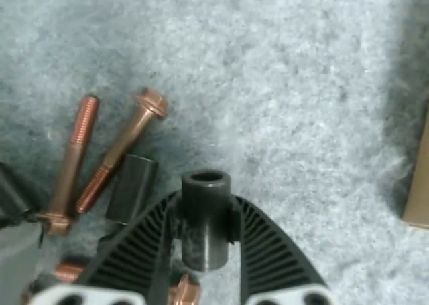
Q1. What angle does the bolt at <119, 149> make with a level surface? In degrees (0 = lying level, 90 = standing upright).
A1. 4 degrees

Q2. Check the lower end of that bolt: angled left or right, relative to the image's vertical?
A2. left

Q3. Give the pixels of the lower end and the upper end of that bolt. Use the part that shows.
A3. <76, 211> and <158, 93>

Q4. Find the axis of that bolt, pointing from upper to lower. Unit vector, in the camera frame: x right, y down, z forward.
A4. x=-0.55, y=0.83, z=-0.03

